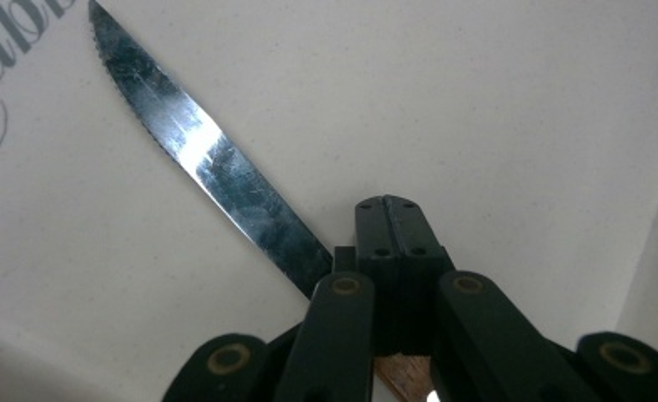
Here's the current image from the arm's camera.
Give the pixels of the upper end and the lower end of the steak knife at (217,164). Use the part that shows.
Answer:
(78,8) and (323,283)
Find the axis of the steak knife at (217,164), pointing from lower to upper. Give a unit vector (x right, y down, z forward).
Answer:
[-0.66, -0.75, 0.00]
